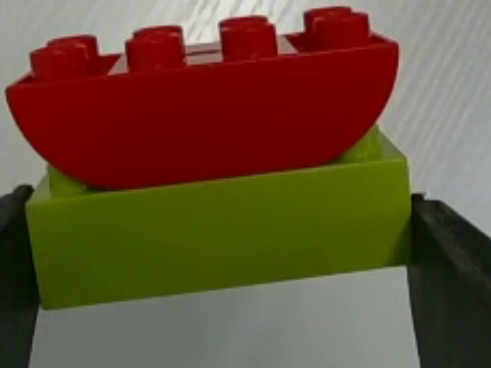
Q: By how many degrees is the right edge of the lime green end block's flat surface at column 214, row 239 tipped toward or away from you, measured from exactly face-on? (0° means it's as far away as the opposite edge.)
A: away from me by 2°
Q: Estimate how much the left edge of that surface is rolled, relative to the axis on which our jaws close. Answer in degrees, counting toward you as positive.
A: 5
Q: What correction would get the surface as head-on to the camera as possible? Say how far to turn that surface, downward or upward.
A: turn it upward by 21°
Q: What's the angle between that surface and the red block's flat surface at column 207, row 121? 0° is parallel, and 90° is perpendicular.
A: 2°
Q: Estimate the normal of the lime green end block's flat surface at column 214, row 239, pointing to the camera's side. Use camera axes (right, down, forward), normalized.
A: [0.06, 0.30, -0.95]
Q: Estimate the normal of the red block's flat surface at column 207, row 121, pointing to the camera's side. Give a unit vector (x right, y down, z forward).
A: [0.03, 0.30, -0.95]
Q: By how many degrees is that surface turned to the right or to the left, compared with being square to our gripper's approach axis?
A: to the right by 3°
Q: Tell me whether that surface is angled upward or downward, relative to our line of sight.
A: downward
